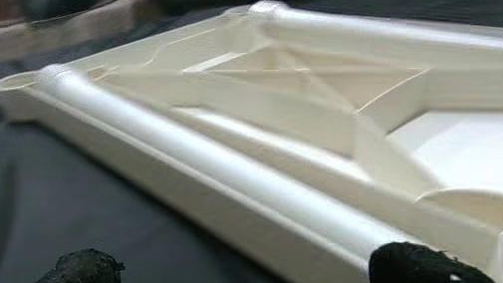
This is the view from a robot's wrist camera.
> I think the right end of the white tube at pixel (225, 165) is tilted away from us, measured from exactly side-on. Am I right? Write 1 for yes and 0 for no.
0
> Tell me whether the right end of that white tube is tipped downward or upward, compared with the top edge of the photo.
Down.
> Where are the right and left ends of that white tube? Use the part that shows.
(404, 254) and (38, 73)
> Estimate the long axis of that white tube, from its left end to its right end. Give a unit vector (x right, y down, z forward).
[0.70, 0.29, -0.65]
